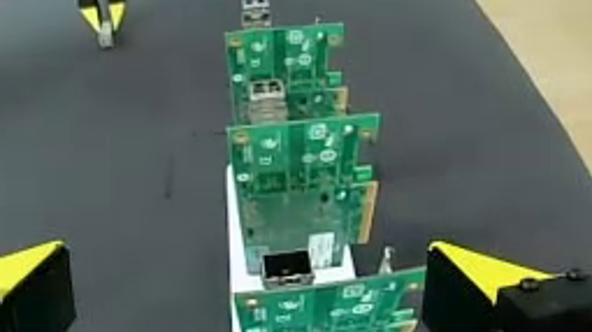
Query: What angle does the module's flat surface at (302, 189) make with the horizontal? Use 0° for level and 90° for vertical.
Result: 90 degrees
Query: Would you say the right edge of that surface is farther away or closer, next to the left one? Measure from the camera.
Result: farther away
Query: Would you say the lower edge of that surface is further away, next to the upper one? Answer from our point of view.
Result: yes
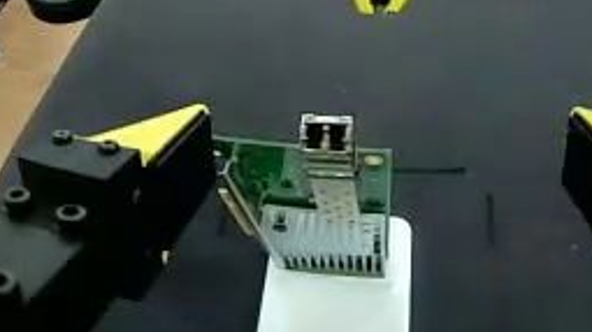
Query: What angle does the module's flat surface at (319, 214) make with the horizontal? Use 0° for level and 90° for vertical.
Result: 87 degrees
